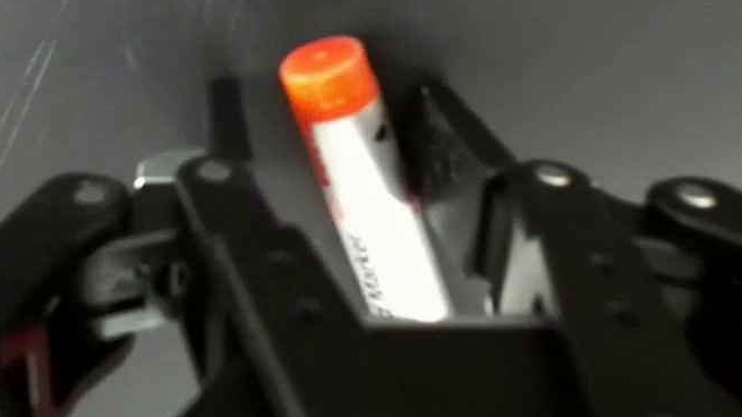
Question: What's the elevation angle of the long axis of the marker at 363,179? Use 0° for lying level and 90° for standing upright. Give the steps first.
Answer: Ends: lower 418,328; upper 313,41
Axis, upper to lower (right, down, forward): (0.28, 0.82, 0.50)
Up: (0.15, 0.56, -0.81)
Result: 5°

